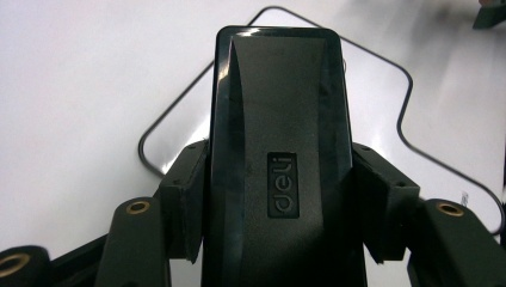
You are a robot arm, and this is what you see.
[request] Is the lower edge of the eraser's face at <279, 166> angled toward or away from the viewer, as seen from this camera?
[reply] Toward.
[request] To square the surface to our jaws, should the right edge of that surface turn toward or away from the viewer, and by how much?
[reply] Turn it 4° toward the viewer.
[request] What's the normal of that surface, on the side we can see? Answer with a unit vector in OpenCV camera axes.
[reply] (0.06, -0.31, -0.95)
